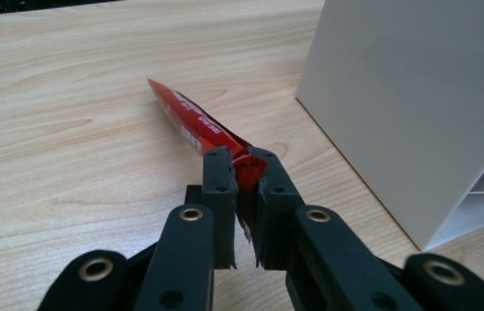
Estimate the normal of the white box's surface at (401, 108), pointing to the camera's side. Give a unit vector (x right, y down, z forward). x=-0.91, y=0.25, z=-0.33
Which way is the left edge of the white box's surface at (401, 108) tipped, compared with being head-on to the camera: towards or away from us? Away.
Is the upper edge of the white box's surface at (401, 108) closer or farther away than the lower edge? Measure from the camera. Closer.
